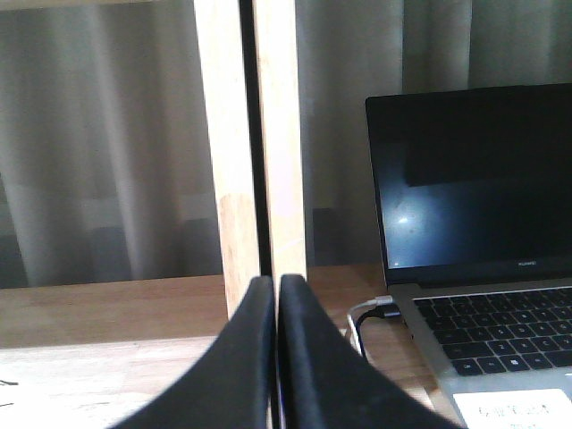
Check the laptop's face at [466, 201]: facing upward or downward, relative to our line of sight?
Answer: upward
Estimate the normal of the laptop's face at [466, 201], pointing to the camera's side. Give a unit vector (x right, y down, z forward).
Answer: (0.03, -0.12, -0.99)
